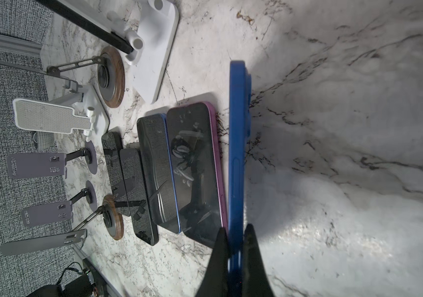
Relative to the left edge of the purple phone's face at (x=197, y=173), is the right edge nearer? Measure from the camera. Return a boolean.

True

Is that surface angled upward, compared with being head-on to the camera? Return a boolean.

False

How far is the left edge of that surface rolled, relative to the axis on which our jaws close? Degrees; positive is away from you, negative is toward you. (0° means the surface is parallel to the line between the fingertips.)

36

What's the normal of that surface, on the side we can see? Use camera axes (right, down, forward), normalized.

[-0.66, 0.18, -0.73]

